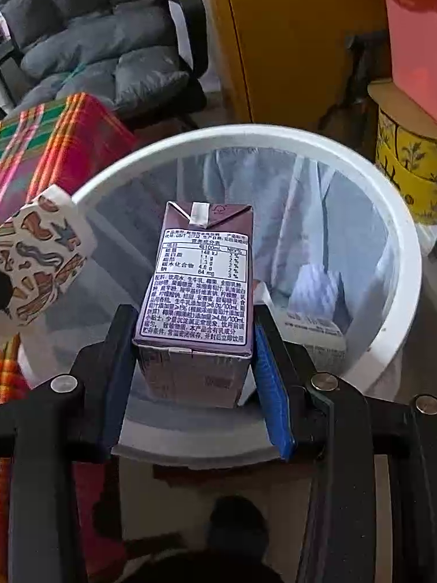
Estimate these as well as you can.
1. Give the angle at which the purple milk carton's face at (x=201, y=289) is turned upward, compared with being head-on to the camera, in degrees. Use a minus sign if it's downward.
36
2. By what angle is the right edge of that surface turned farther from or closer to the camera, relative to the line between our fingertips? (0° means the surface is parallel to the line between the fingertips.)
Closer by 1 degree.
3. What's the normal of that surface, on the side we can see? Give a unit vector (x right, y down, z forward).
[0.04, -0.58, -0.81]
